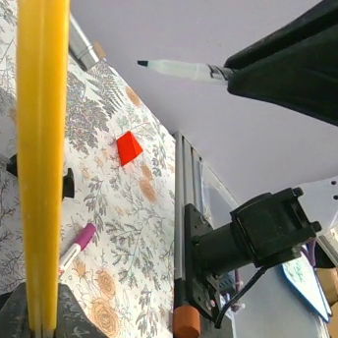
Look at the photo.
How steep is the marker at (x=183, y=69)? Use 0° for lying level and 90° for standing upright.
39 deg

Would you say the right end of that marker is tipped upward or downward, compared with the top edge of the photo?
Downward

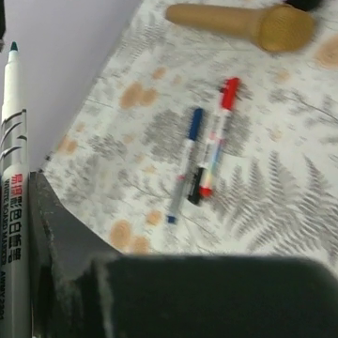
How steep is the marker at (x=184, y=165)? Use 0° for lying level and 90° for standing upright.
4 deg

